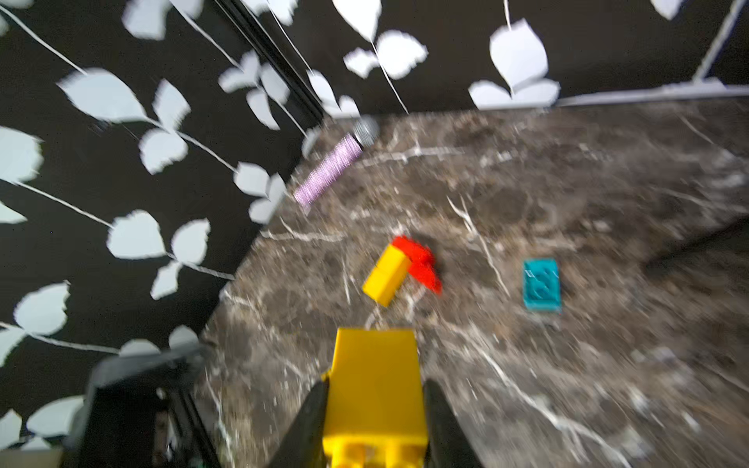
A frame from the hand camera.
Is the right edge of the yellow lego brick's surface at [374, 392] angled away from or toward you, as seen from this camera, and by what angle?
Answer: 1° away from me
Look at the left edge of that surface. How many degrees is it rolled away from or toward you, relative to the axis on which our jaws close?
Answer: 0°
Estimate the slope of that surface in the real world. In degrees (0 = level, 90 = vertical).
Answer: 42°
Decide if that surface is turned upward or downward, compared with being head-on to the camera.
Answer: Upward
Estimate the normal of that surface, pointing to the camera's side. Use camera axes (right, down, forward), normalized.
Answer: [0.01, -0.86, -0.50]
